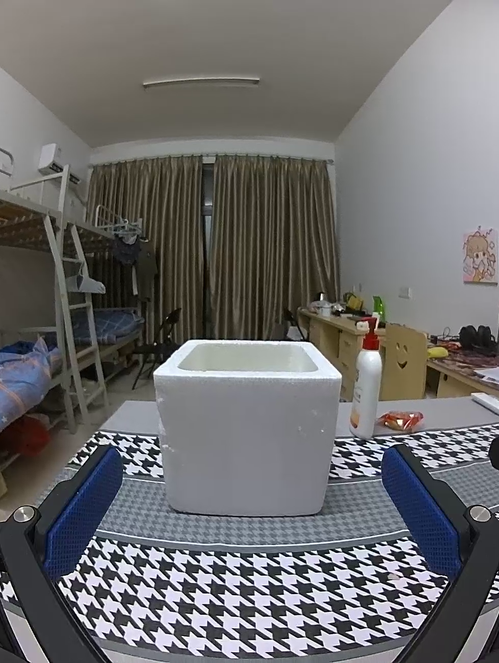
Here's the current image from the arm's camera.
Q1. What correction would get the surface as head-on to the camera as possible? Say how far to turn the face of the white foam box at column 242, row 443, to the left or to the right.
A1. Turn it right by 2 deg

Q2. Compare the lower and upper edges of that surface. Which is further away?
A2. Lower

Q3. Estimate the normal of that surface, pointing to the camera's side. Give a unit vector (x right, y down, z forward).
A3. [-0.01, 0.15, -0.99]

